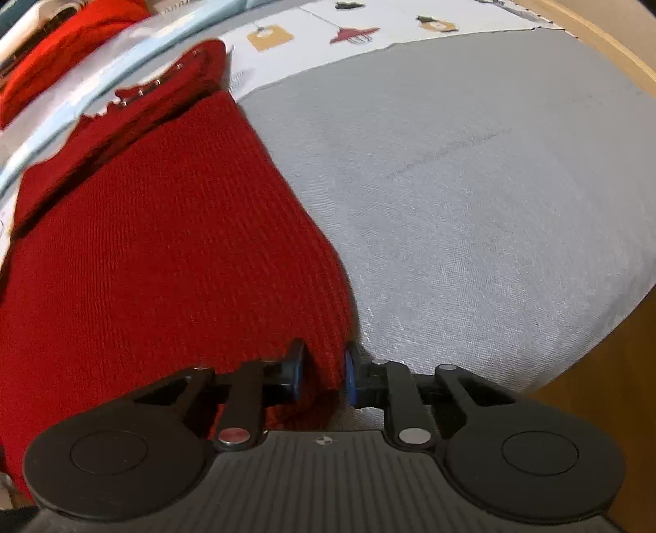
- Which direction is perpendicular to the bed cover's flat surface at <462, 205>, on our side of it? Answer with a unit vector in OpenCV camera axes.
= [-0.17, -0.43, -0.88]
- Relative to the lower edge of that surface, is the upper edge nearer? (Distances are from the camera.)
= no
